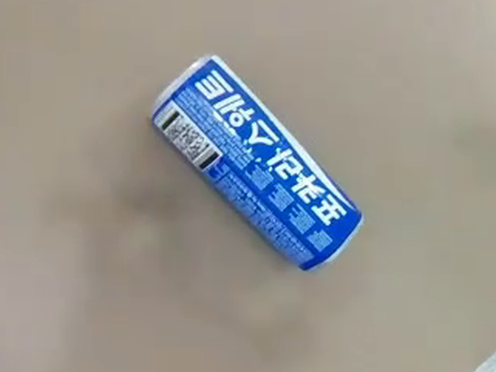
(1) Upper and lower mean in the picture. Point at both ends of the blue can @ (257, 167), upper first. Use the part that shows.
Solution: (177, 78) and (336, 255)
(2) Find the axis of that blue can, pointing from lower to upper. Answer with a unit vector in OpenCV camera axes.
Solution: x=-0.67, y=-0.73, z=-0.16
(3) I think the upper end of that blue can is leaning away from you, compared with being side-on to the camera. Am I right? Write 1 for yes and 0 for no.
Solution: 0
